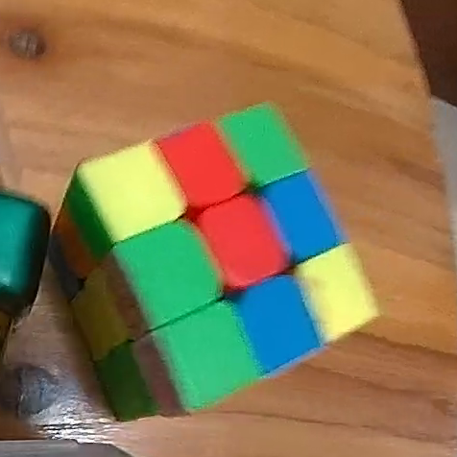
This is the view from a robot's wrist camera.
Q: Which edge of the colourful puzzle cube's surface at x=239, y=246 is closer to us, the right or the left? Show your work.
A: Normal (right, down, forward): (0.41, -0.33, -0.85)
Result: left
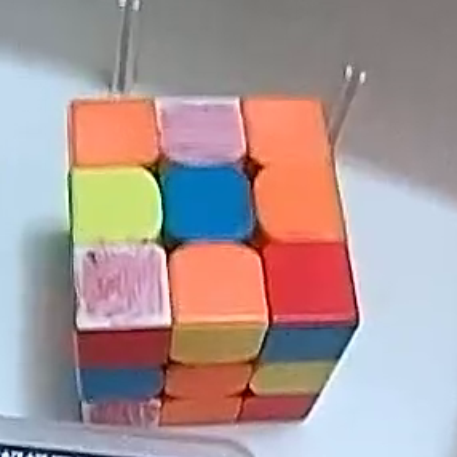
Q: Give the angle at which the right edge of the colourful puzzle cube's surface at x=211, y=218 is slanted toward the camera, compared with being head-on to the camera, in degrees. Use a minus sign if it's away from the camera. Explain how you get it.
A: Normal (right, down, forward): (0.13, -0.52, -0.85)
Result: -7
